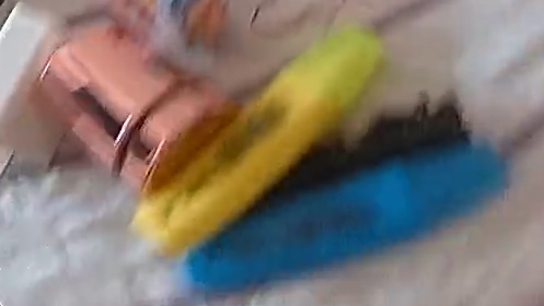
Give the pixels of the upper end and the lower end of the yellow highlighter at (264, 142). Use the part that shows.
(367, 30) and (153, 245)
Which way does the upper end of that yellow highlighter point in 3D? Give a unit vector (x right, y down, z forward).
x=0.63, y=-0.73, z=0.27
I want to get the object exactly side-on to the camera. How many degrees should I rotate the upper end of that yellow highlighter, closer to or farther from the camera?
Turn it 17 deg closer to the camera
